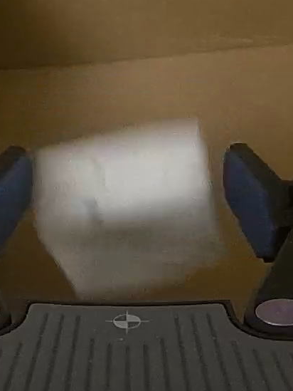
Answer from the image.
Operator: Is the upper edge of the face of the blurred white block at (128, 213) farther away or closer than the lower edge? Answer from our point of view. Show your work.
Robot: Normal (right, down, forward): (0.04, -0.49, -0.87)
Result: farther away
